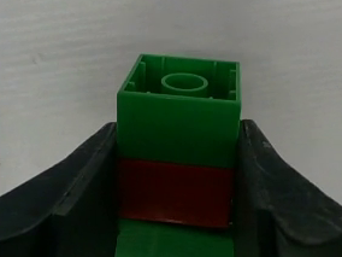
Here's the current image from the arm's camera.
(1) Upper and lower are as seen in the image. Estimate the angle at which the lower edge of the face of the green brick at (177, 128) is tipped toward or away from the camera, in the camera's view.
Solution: away by 26 deg
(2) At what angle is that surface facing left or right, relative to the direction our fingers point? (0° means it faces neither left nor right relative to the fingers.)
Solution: left by 5 deg
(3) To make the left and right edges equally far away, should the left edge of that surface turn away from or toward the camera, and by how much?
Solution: turn it toward the camera by 6 deg
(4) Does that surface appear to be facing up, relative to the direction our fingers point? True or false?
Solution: true
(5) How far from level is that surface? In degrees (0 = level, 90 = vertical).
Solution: 12 deg
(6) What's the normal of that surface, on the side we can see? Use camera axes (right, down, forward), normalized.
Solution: [-0.11, 0.44, -0.89]
